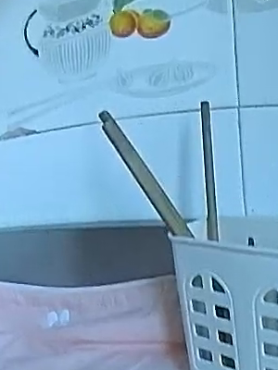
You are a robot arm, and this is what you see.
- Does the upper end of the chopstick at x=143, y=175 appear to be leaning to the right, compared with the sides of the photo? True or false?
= False.
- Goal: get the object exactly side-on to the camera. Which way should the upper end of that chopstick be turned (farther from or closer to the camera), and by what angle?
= Turn it farther from the camera by 4°.
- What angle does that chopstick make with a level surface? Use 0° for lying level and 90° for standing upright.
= 64°.
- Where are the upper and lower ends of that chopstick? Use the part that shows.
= x=100, y=112 and x=186, y=239
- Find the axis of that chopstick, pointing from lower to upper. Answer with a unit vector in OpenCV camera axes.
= x=-0.55, y=-0.83, z=-0.09
